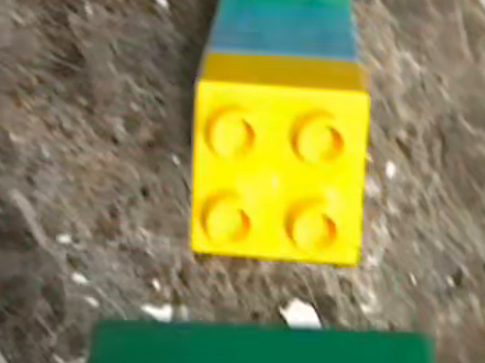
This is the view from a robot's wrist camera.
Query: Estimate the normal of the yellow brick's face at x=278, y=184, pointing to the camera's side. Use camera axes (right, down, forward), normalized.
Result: [-0.02, 0.35, -0.94]
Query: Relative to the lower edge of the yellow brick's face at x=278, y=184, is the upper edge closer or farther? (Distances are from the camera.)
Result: Closer
